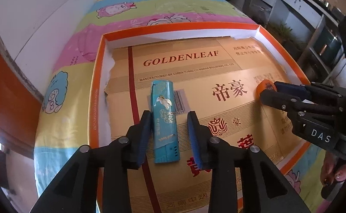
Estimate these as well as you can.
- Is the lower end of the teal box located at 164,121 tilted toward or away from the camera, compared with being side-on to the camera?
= toward
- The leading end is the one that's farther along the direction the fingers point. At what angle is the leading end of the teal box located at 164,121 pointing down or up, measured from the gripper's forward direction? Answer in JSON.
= {"direction": "up", "degrees": 42}
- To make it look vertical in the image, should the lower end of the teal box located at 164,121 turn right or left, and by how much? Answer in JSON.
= {"turn": "left", "degrees": 4}
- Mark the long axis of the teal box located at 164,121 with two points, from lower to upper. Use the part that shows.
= 167,163 and 162,79
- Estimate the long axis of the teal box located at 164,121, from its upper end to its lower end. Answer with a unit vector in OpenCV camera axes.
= x=0.08, y=0.93, z=-0.36
